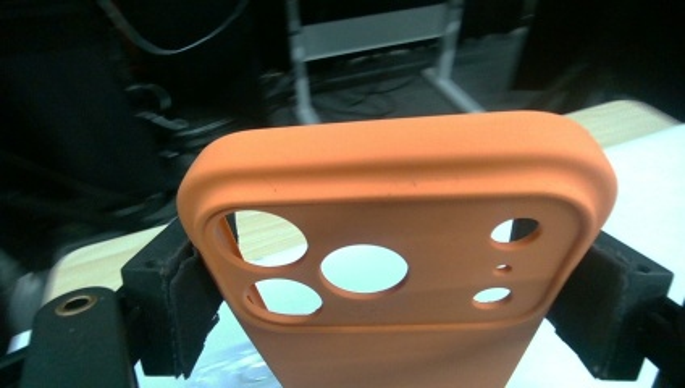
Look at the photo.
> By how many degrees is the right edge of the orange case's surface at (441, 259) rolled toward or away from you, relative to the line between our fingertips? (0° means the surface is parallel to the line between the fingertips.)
Toward me by 2°.
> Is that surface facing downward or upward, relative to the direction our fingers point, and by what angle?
Downward by 23°.
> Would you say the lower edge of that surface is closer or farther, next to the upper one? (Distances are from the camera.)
Farther.
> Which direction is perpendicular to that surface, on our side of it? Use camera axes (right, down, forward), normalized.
(-0.04, 0.66, -0.75)
